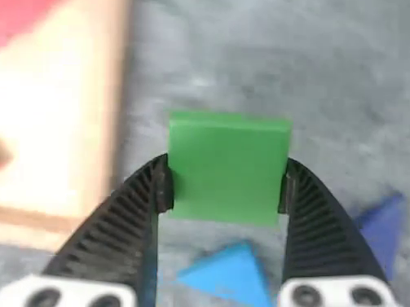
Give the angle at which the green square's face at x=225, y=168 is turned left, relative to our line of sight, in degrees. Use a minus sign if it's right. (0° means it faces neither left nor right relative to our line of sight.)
6
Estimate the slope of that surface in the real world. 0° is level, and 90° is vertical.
7°
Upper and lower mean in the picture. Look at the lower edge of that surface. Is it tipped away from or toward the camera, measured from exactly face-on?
away from the camera
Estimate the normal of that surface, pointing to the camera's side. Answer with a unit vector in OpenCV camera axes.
x=-0.14, y=0.41, z=-0.90
